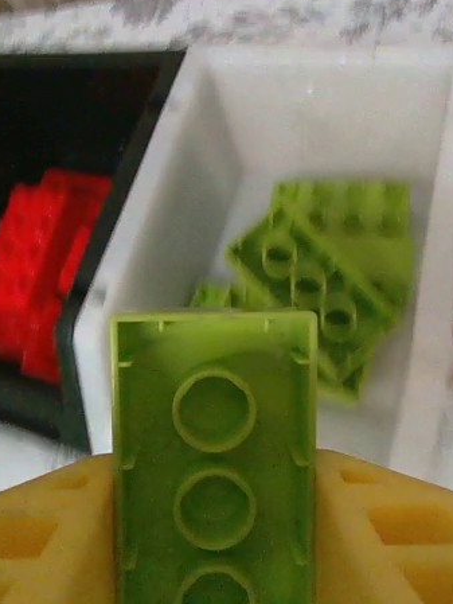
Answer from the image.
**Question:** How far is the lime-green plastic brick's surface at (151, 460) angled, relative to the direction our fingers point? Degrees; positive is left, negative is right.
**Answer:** 0

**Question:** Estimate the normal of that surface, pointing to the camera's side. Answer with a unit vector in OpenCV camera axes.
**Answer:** [0.04, 0.01, -1.00]

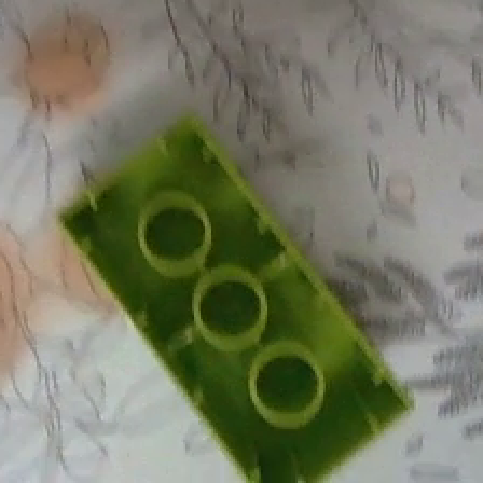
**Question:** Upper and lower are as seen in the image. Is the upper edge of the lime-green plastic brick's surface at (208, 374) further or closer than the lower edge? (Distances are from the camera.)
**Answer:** Closer

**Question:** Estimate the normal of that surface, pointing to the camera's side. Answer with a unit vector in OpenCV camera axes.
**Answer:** [0.04, 0.12, -0.99]

